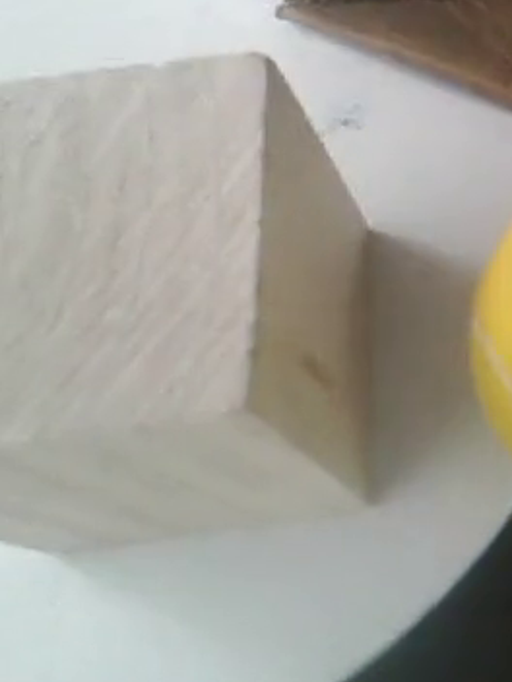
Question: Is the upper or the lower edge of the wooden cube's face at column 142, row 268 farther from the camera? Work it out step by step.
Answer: Normal (right, down, forward): [-0.34, -0.39, -0.86]
Result: The upper edge.

